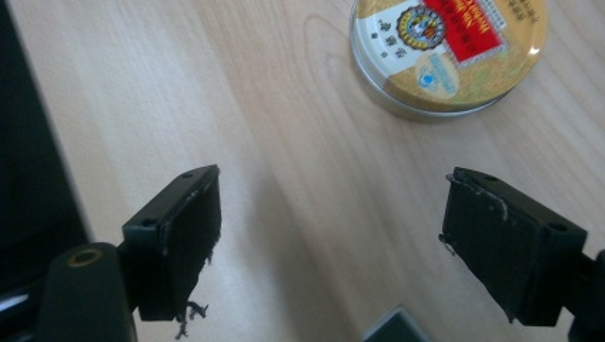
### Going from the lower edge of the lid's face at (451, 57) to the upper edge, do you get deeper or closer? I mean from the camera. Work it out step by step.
Normal (right, down, forward): (-0.04, -0.15, -0.99)
Result: Deeper.

